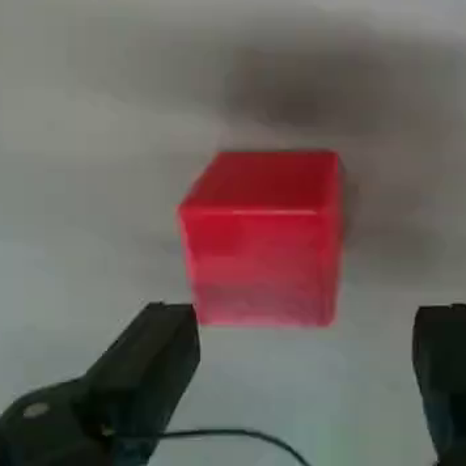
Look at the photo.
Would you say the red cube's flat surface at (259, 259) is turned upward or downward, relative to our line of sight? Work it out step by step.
Normal (right, down, forward): (-0.23, 0.51, -0.83)
Result: Down
